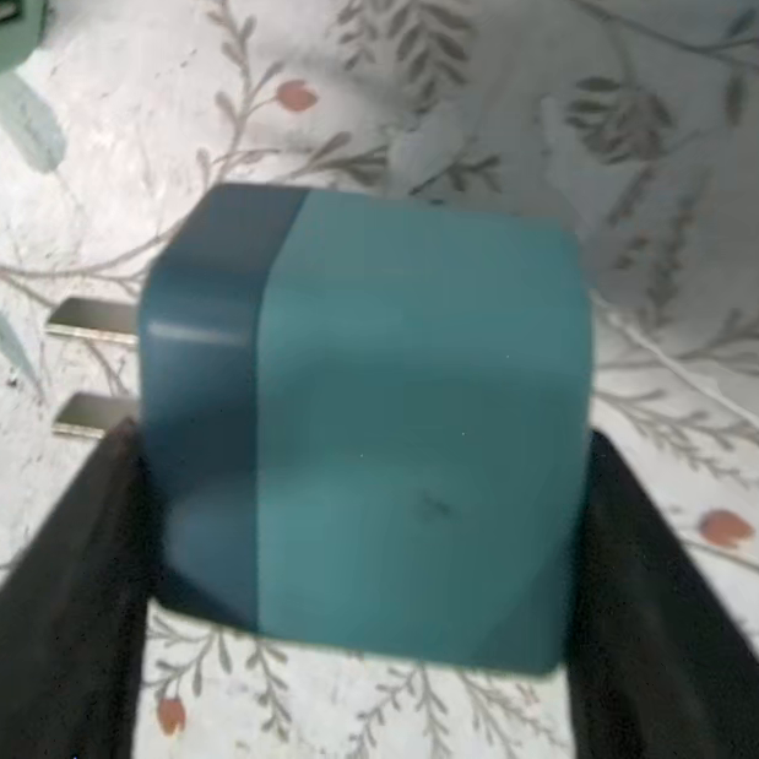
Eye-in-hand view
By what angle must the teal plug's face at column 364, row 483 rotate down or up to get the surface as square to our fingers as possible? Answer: turn it down by 14 deg
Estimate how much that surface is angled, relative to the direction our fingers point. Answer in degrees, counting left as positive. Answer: 9
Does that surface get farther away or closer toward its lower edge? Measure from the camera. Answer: farther away
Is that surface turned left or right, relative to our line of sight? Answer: left
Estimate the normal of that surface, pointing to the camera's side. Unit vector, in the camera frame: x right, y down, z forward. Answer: x=-0.12, y=0.57, z=-0.81
